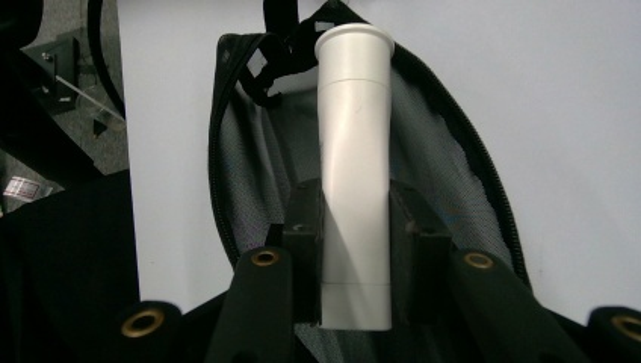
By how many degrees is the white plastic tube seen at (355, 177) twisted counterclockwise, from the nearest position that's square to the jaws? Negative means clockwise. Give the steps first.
Ends: upper (351, 23); lower (359, 330)
Axis, lower to upper (right, down, forward): (0.01, -0.95, 0.30)
Fingers: (-0.01, -0.31, 0.95)
Result: 0
